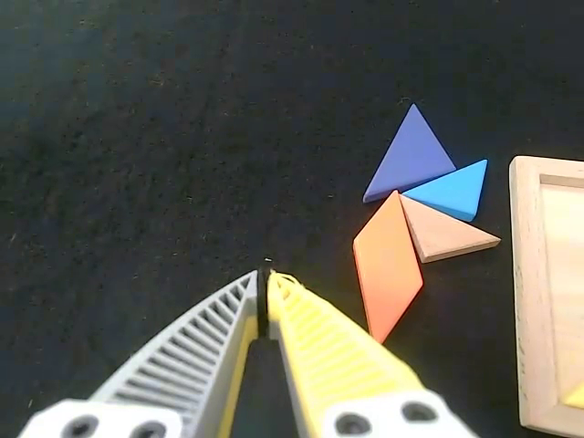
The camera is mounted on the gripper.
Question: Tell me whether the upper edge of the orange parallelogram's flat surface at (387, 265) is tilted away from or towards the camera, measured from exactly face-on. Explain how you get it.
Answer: Normal (right, down, forward): (-0.07, -0.49, -0.87)
Result: away

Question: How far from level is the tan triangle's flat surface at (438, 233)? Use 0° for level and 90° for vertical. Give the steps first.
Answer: Normal (right, down, forward): (-0.03, -0.48, -0.88)
Up: (-0.07, -0.49, -0.87)
Result: 2°

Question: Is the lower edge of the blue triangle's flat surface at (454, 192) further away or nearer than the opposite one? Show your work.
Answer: Normal (right, down, forward): (-0.07, -0.49, -0.87)
Result: nearer

